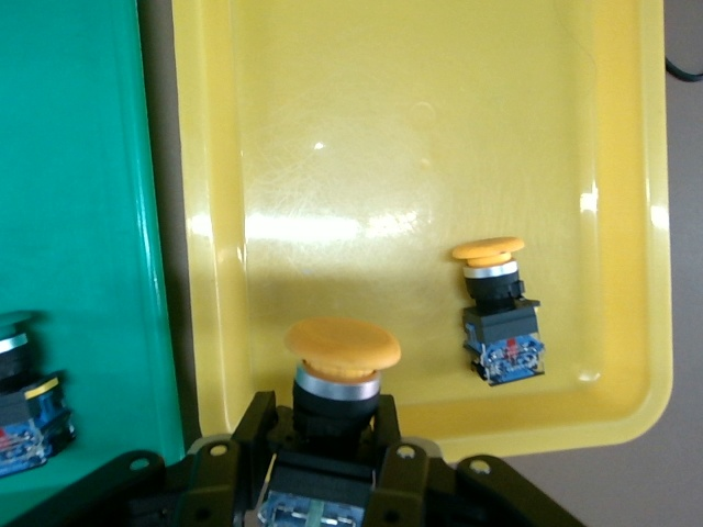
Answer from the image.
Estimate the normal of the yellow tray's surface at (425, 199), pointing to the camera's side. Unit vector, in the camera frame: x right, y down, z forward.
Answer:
(0.10, 0.02, -0.99)
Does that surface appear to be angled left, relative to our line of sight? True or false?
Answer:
False.
